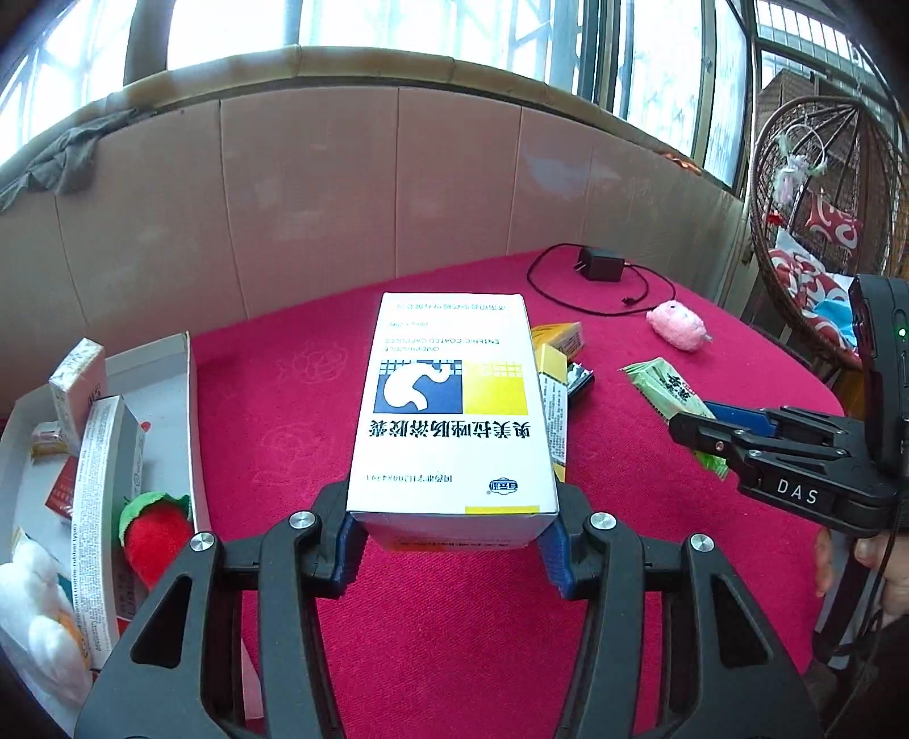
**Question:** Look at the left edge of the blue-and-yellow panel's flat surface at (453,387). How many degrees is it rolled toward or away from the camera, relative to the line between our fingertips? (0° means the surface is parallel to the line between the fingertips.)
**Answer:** 0°

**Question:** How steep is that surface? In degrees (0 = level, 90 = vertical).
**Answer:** 13°

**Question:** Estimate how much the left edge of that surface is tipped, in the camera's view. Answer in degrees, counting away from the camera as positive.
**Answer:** -2

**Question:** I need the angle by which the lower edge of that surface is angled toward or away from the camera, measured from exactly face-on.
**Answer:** 35° toward

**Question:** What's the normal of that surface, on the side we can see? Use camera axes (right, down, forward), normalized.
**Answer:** [0.03, -0.62, -0.78]

